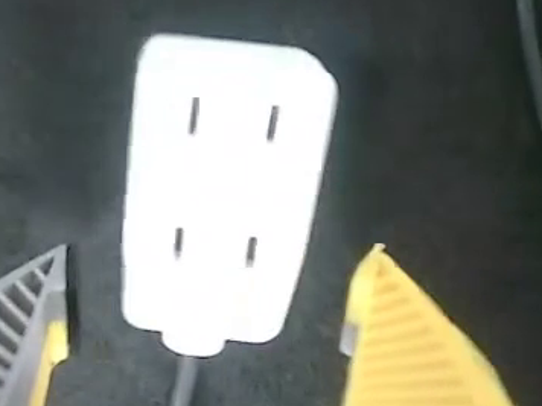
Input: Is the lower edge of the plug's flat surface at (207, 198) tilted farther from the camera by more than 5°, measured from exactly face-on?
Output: yes
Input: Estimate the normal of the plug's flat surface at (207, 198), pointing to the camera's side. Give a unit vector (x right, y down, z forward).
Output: [0.12, 0.36, -0.92]
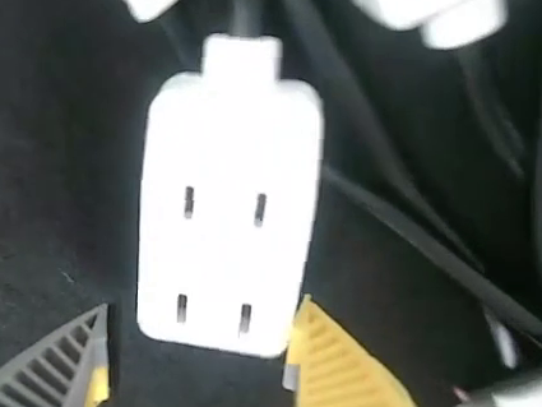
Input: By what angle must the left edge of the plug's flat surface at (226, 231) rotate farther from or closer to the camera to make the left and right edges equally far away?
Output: 0°
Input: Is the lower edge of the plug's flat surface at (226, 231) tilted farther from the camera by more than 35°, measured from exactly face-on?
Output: no
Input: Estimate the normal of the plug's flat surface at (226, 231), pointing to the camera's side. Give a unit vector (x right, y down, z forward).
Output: [0.08, 0.40, -0.91]
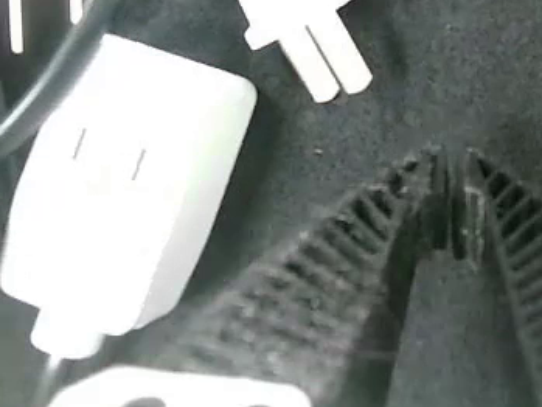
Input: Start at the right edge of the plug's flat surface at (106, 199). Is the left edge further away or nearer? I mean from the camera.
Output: further away
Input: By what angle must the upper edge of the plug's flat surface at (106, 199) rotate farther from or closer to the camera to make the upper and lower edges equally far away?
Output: turn it farther from the camera by 8°
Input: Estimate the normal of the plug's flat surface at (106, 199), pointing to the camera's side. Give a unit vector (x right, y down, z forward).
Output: [-0.31, 0.14, -0.94]
